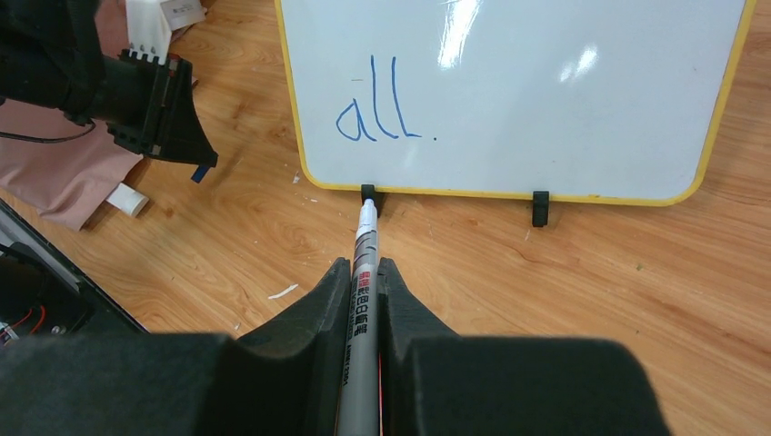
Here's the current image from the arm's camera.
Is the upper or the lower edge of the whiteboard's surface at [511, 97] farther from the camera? The lower edge.
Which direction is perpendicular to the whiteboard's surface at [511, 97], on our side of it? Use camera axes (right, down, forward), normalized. [-0.31, 0.42, -0.85]
